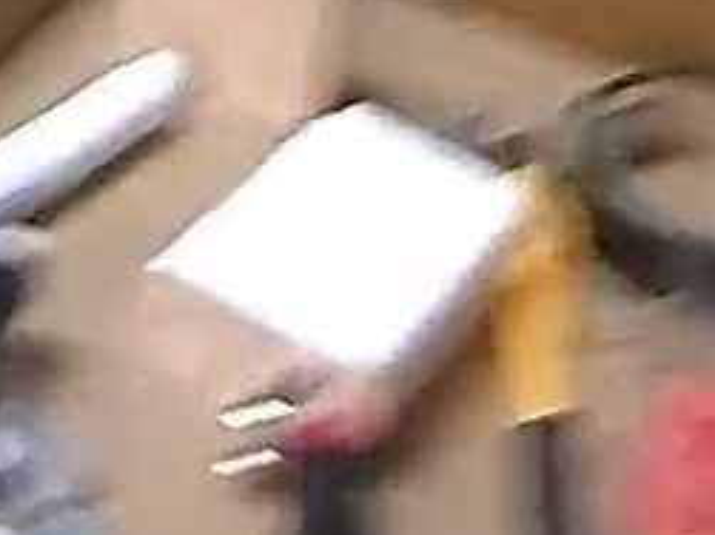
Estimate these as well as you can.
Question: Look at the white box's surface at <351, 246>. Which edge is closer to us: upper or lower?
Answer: Lower.

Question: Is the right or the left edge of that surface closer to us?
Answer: Left.

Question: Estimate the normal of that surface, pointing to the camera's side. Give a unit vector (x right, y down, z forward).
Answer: (0.19, -0.68, -0.71)

